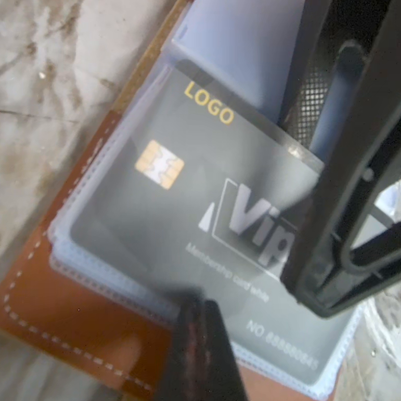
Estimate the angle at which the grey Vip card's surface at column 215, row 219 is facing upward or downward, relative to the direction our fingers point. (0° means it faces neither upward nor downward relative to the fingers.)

29° up

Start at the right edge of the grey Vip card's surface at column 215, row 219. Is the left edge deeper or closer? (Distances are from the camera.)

Closer

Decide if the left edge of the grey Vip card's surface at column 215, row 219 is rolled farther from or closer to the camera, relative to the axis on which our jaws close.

Closer

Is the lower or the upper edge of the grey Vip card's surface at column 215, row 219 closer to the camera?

Upper

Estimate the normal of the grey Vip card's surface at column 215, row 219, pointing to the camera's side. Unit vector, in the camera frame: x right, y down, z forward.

x=0.23, y=0.15, z=-0.96

